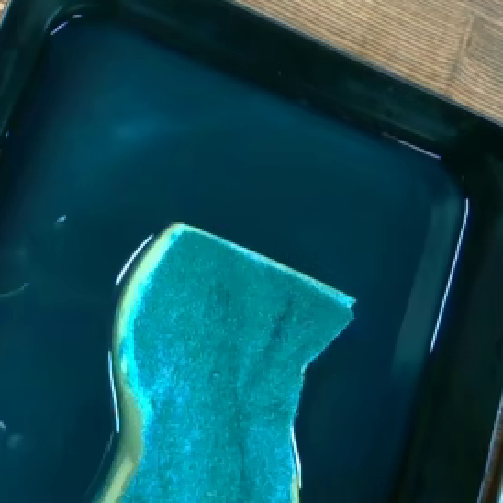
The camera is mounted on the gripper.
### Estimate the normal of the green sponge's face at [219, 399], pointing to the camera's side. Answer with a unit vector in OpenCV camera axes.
x=0.33, y=0.03, z=-0.94

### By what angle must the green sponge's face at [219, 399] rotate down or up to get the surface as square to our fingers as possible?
turn it 32° down

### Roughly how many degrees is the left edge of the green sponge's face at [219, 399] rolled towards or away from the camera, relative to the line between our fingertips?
20° towards

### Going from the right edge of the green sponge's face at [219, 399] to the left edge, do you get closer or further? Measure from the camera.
closer

